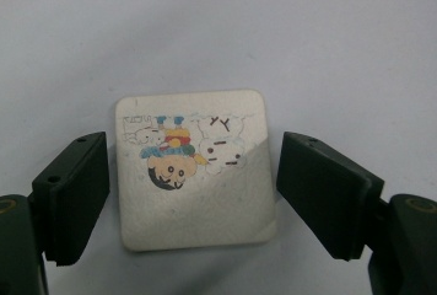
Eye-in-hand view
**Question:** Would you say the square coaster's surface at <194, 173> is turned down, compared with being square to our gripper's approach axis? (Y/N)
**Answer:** N

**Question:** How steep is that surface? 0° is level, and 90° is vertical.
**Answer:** 0°.

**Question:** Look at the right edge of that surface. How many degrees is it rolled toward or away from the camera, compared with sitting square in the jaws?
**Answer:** Away by 1°.

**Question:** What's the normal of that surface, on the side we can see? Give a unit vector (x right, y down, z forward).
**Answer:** (0.17, -0.08, -0.98)

